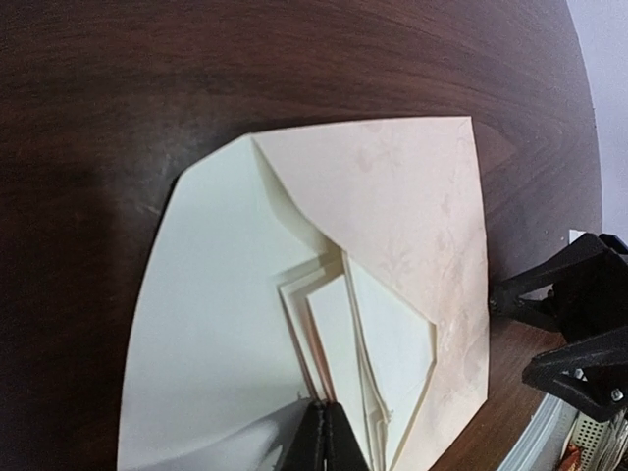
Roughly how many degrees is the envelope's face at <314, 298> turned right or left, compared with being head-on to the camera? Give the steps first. Normal (right, down, forward): x=0.56, y=0.03, z=-0.83
Result: Right by 35 degrees
